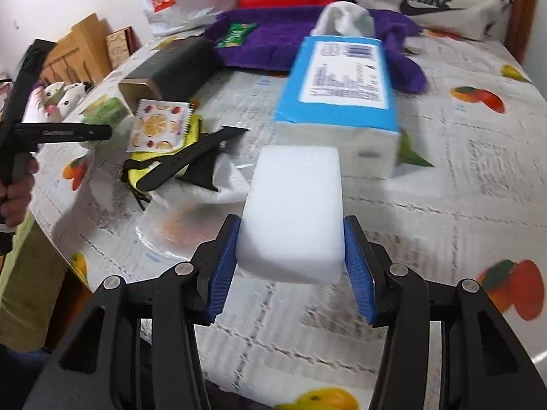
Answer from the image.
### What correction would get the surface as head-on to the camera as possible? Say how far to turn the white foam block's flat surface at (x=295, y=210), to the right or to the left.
0°

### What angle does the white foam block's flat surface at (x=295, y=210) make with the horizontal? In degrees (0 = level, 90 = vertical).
8°

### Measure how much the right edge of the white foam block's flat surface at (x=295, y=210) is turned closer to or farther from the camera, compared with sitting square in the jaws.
closer by 1°

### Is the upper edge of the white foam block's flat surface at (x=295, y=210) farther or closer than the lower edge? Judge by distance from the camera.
farther

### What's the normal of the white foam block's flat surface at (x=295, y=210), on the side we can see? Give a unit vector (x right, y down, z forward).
[-0.07, -0.58, -0.81]

